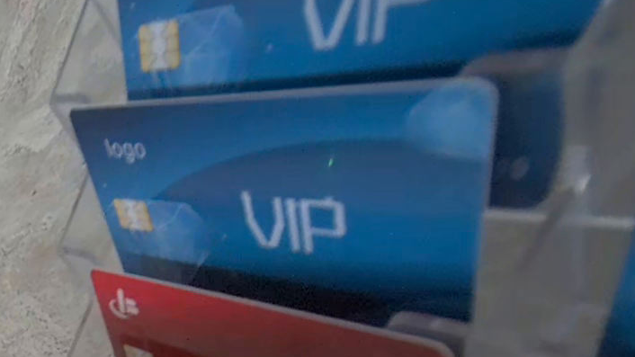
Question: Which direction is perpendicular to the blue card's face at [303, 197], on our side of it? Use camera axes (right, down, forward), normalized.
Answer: x=-0.52, y=0.54, z=-0.66

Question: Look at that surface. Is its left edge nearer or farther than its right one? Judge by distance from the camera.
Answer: farther

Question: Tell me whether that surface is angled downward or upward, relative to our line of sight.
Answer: down

